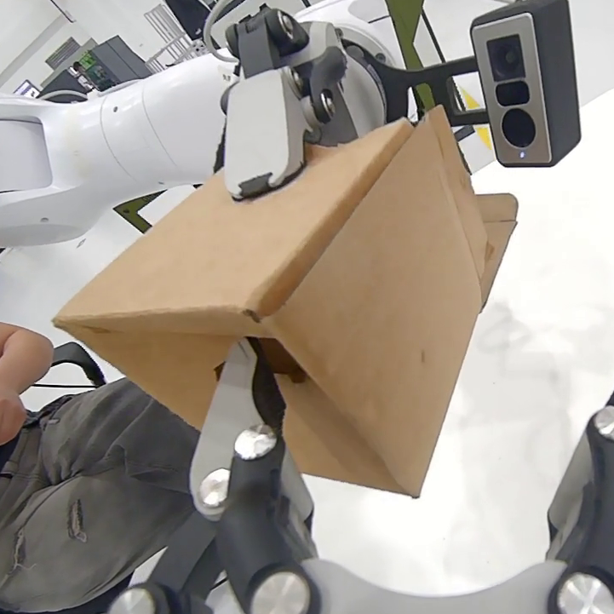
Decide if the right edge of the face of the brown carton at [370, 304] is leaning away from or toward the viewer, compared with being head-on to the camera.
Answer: Away from the viewer.
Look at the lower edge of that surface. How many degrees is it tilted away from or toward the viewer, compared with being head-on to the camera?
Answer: Away from the viewer by 2 deg.
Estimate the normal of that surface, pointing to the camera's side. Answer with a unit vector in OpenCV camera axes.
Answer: (0.69, 0.02, -0.72)
